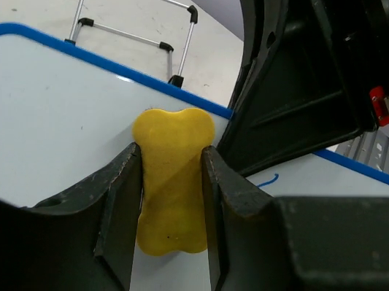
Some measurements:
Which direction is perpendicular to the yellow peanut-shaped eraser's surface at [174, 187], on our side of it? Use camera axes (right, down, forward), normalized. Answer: (0.11, 0.13, -0.98)
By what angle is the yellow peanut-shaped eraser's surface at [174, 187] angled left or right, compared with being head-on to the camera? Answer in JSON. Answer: {"direction": "right", "degrees": 3}
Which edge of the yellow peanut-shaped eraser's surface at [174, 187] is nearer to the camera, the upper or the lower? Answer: Upper
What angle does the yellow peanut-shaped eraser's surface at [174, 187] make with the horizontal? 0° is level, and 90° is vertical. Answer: 48 degrees
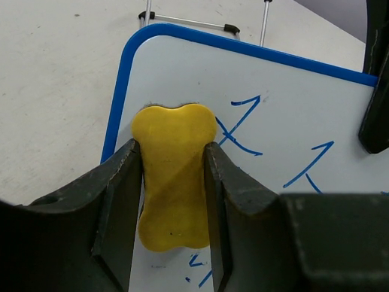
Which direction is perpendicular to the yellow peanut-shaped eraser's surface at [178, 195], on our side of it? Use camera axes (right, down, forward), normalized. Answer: (0.19, 0.28, -0.94)
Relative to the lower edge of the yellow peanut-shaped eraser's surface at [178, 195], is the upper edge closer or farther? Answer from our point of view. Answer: Closer
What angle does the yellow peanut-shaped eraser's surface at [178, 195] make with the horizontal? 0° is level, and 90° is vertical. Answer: 48 degrees
